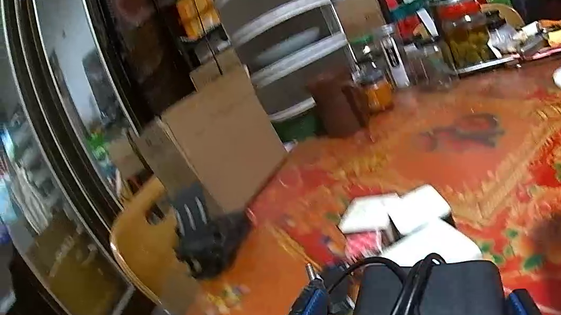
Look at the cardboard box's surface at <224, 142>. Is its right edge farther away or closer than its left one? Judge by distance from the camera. farther away
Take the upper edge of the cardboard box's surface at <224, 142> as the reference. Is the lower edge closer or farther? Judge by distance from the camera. closer
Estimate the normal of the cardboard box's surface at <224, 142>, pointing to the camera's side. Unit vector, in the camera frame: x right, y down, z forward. [0.71, -0.24, -0.66]
